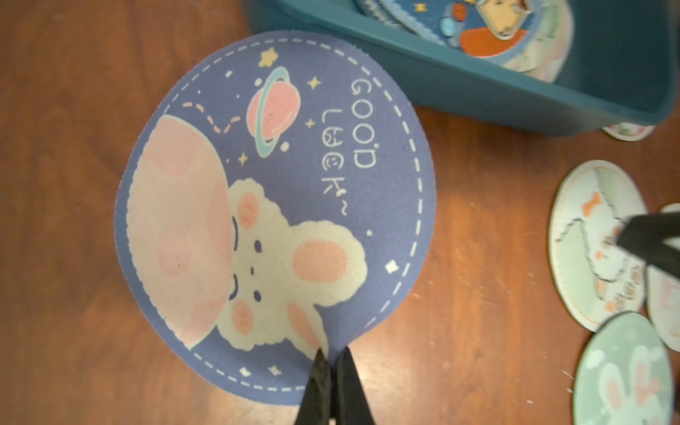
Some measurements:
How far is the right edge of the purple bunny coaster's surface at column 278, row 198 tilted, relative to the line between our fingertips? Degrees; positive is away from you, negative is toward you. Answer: -11
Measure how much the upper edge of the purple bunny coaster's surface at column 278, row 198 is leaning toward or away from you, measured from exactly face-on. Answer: 4 degrees away
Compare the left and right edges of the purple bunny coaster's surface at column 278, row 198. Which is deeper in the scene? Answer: left
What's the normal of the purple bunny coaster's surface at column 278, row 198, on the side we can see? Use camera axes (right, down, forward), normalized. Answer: (-0.17, -0.02, -0.98)
